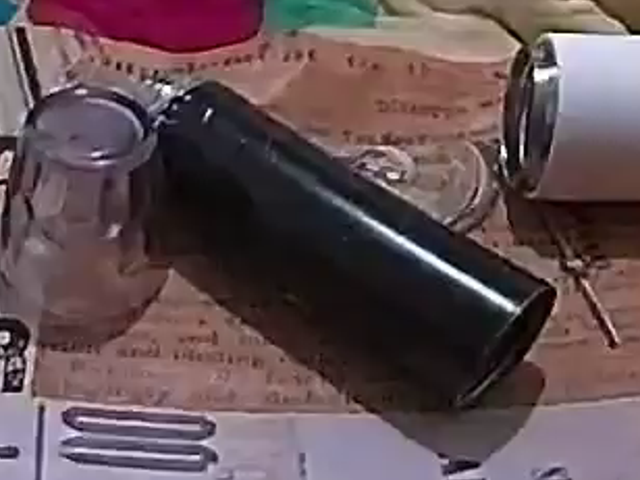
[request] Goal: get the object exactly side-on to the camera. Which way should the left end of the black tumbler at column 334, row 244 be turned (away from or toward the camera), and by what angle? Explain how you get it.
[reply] Ends: left column 161, row 109; right column 513, row 370
Axis, right to left (right, down, forward): (-0.72, -0.58, 0.38)
Result: turn it toward the camera by 22 degrees
